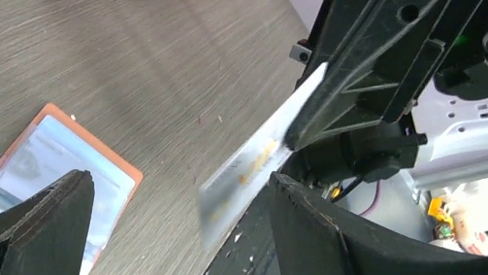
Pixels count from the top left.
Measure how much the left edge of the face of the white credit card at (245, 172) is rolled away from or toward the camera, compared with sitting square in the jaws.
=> 43 degrees toward the camera
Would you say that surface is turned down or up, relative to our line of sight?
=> down
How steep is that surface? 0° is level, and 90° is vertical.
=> 38 degrees
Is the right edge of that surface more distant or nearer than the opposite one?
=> more distant
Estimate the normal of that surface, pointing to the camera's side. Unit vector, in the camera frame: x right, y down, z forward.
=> (0.78, 0.33, -0.53)
